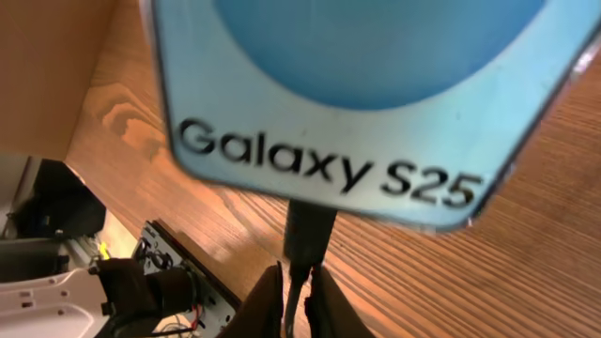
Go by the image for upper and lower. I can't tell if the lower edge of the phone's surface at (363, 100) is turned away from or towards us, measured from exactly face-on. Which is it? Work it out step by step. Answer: Normal (right, down, forward): x=-0.17, y=0.49, z=-0.86
Result: away
